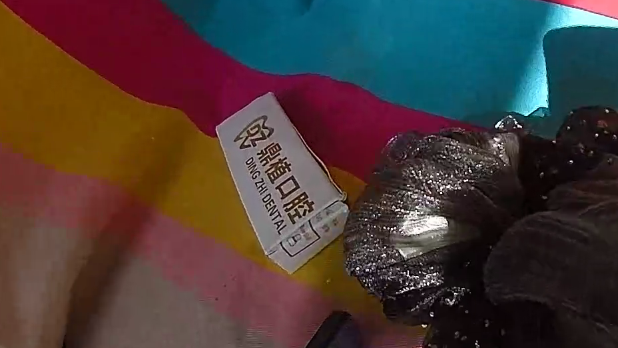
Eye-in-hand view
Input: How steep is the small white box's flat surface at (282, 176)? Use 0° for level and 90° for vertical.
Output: 5 degrees
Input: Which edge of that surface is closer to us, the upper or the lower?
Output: lower
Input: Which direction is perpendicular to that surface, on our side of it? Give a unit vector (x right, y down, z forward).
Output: [-0.37, -0.57, -0.73]
